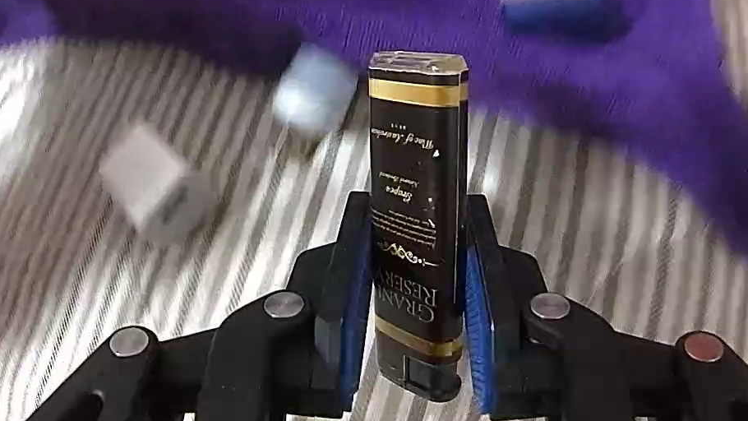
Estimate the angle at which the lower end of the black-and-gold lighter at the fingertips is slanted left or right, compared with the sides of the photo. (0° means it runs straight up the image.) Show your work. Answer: Ends: lower (416, 401); upper (418, 51)
Result: 0°
